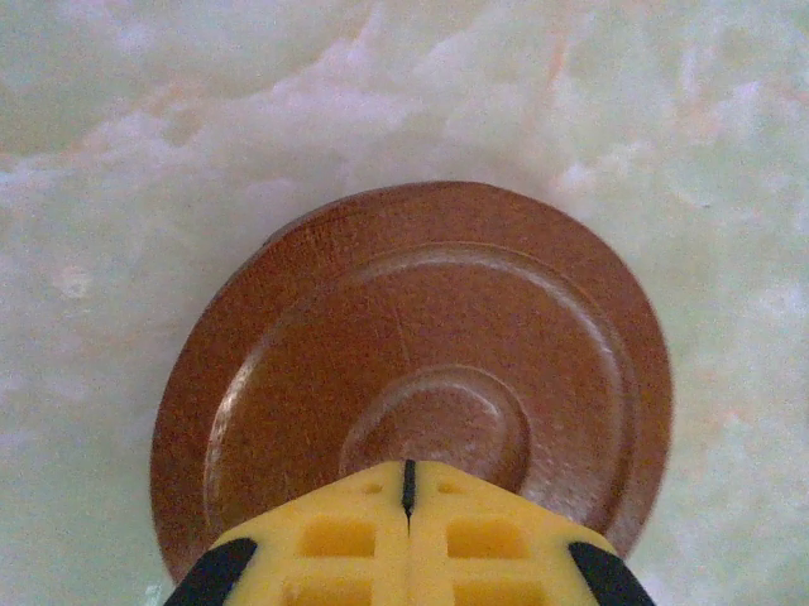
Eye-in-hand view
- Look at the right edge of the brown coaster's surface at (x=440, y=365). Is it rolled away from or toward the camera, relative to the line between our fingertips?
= away from the camera
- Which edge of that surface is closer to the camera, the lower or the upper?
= the upper edge
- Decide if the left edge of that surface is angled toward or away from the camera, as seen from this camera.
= toward the camera
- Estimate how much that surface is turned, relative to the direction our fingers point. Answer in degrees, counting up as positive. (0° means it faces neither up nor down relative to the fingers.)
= 16
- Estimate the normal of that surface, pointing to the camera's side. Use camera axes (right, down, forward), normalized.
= [0.24, 0.22, -0.95]
